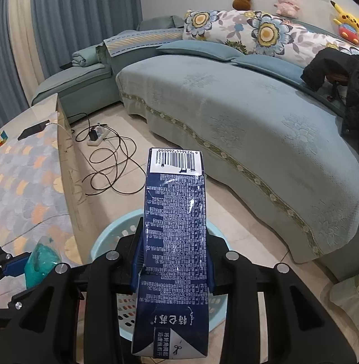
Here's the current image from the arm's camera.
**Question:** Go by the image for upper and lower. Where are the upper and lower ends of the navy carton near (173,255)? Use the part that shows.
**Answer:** (179,148) and (166,358)

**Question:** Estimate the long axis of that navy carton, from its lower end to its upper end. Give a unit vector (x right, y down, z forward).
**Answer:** (0.04, -0.89, 0.46)

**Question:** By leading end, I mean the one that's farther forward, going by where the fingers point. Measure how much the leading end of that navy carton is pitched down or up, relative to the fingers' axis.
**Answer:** 48° up

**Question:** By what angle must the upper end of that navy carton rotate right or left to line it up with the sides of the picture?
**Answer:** turn it 3° left

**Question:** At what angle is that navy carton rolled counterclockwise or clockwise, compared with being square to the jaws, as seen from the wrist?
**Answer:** 4° clockwise

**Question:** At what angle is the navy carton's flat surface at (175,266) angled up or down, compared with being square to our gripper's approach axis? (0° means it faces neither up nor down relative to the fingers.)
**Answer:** 42° up

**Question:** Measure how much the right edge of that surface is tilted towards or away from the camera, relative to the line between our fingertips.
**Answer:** 2° towards

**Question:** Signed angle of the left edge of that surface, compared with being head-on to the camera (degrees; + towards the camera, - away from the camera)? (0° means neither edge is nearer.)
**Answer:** -1

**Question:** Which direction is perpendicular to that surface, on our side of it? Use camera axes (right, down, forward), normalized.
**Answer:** (0.01, -0.45, -0.89)

